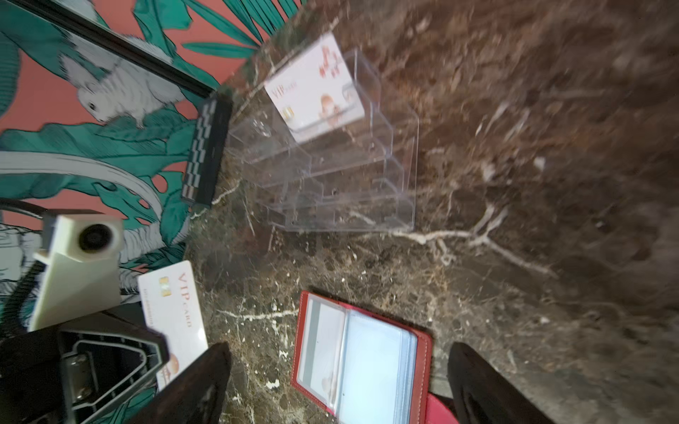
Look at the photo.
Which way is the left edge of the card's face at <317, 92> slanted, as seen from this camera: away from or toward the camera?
away from the camera

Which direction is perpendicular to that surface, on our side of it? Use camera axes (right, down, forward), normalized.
(-0.48, 0.65, -0.59)

